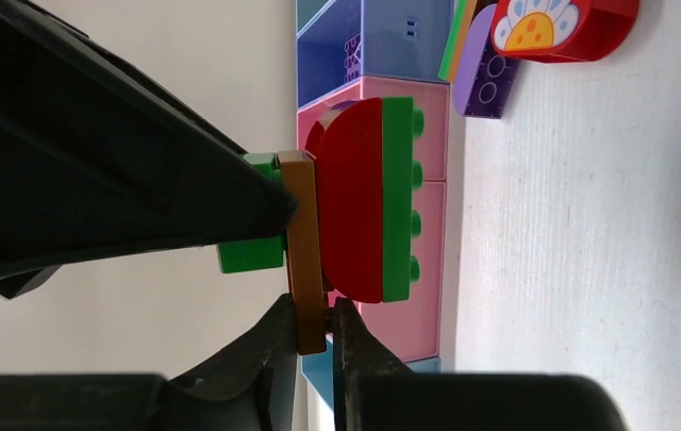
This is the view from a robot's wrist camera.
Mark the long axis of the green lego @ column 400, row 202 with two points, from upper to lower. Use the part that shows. column 401, row 97 and column 398, row 302
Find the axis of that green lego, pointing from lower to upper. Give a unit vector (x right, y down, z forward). [-0.05, -0.92, -0.38]
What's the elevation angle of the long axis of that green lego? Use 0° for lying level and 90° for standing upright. 9°
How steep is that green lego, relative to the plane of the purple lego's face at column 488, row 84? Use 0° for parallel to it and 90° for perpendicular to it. 9°
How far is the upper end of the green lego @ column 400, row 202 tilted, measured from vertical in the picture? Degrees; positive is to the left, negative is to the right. -1
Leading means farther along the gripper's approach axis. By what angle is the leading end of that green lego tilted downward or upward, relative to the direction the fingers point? 68° up
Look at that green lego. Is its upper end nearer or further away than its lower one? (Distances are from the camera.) nearer
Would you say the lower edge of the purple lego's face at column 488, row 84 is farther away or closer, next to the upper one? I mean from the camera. farther away
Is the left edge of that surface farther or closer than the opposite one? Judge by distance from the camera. closer
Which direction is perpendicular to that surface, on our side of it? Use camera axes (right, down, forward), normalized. [0.36, 0.47, -0.80]
